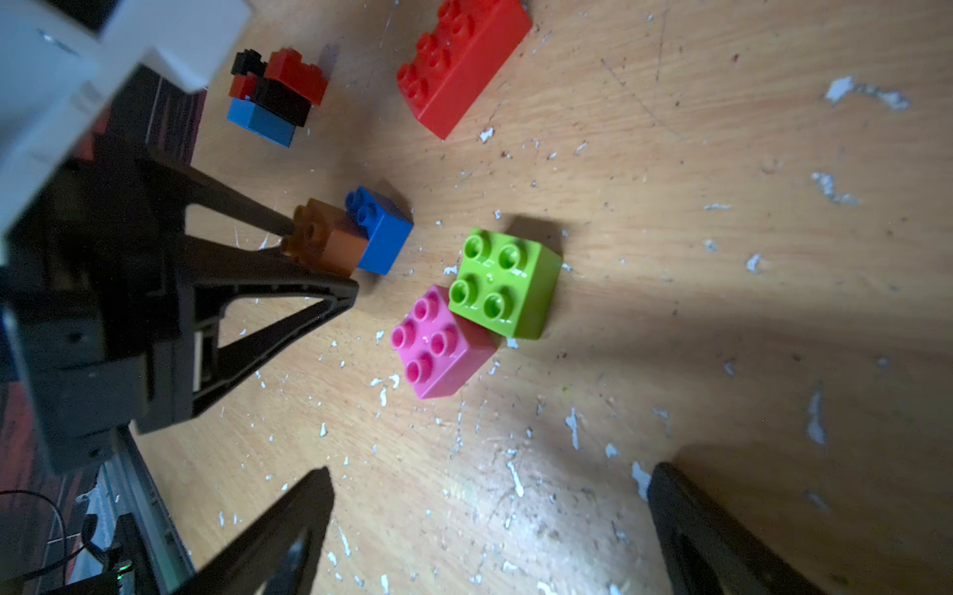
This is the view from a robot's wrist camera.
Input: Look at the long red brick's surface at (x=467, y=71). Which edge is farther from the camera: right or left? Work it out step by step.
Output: Normal (right, down, forward): [0.40, 0.76, -0.52]
Result: The right edge.
